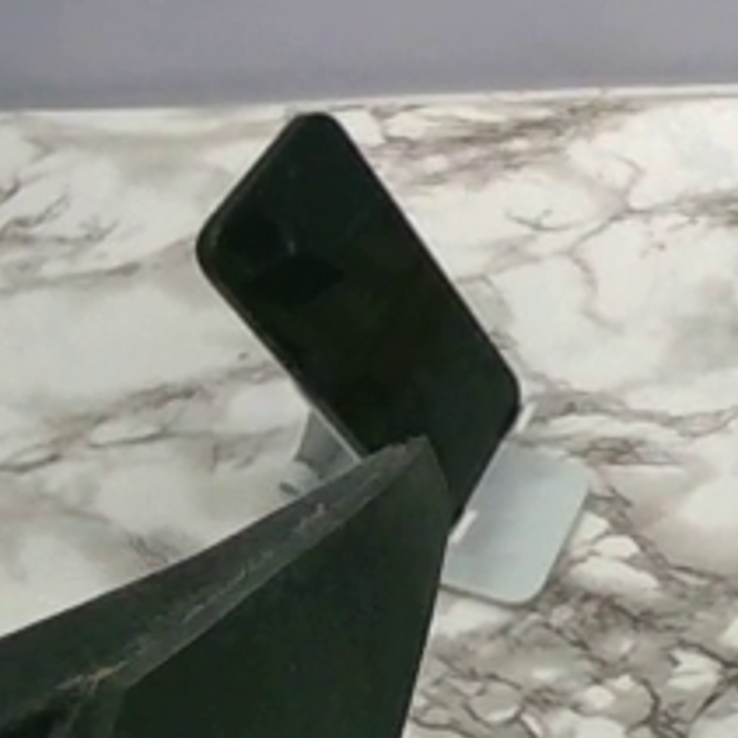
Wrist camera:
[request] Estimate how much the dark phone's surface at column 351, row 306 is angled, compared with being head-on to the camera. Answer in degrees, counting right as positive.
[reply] 44
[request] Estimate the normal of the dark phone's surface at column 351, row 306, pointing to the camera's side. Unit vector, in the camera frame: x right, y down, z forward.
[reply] x=0.70, y=0.02, z=-0.71
